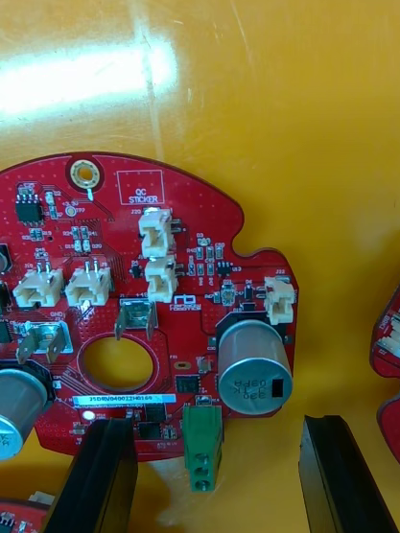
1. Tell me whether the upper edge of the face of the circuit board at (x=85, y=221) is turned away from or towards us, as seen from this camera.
towards us
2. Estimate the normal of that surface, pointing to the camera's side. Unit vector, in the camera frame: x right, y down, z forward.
[-0.03, 0.43, -0.90]
